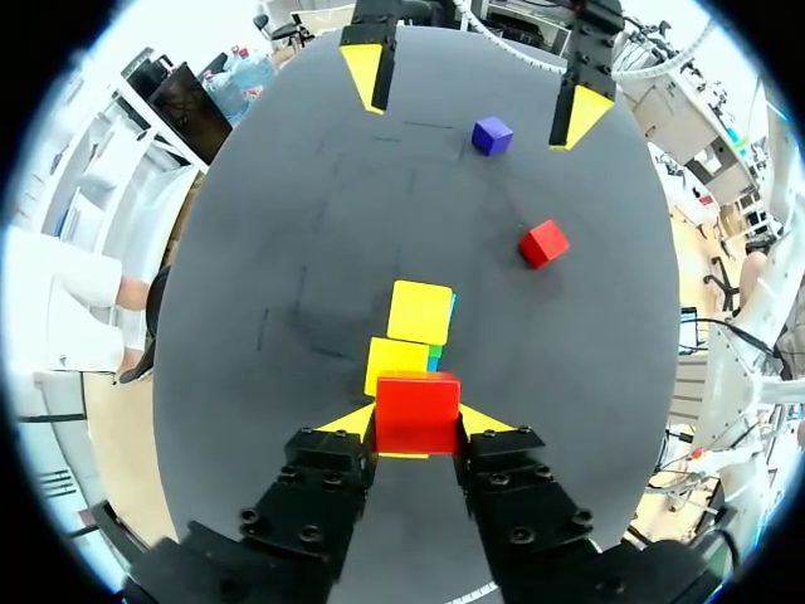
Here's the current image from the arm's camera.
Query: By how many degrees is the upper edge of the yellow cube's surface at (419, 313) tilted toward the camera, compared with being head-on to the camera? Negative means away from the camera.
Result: -5
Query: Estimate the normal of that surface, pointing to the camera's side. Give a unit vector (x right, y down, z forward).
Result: [-0.03, -0.13, -0.99]
